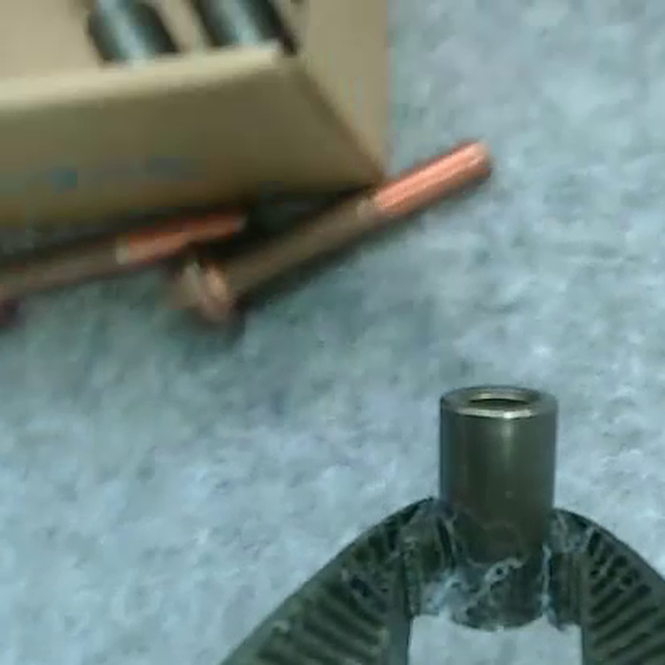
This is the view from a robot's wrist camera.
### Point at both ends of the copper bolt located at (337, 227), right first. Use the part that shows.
(489, 152) and (175, 307)

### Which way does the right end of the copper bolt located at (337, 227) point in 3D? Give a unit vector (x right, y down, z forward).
[0.87, -0.45, -0.22]

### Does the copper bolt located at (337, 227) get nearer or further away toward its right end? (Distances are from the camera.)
Nearer

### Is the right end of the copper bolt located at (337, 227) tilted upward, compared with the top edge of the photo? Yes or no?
Yes

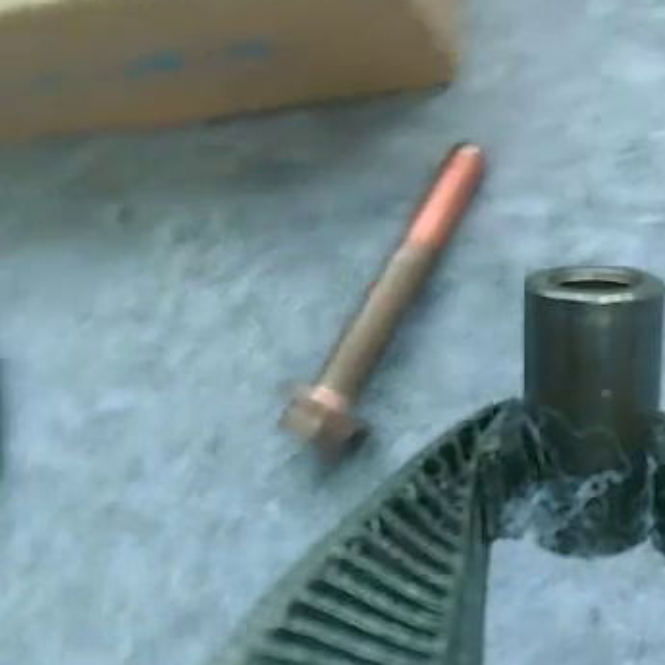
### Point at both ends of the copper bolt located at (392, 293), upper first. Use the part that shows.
(478, 146) and (299, 450)

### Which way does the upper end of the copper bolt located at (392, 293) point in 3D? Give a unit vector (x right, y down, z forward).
[0.48, -0.87, 0.12]

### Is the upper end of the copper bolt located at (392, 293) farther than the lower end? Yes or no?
Yes

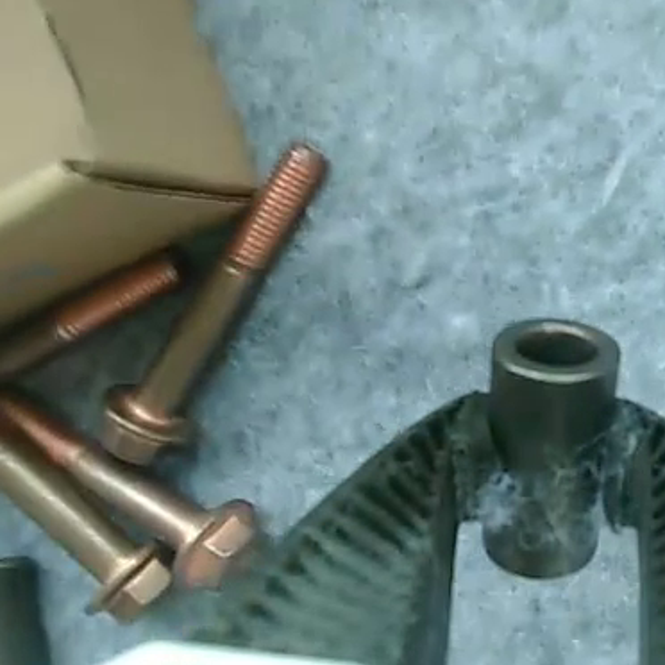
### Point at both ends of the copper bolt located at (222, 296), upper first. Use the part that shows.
(313, 148) and (122, 459)

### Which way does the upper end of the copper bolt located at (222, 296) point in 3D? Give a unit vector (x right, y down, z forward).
[0.49, -0.84, -0.26]

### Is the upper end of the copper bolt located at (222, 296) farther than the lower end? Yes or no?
No

